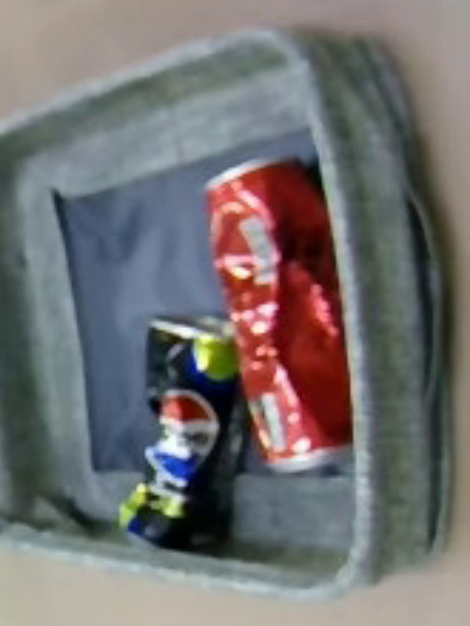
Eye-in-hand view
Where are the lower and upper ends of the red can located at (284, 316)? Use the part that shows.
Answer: (305, 470) and (252, 163)
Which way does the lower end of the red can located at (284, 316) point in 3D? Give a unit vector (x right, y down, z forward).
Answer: (0.16, 0.97, -0.16)
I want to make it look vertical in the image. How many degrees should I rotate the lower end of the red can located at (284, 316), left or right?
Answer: turn it 10 deg left
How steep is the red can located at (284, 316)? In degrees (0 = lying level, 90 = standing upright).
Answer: 6 deg
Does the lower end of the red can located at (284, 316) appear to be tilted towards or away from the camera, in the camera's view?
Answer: towards the camera
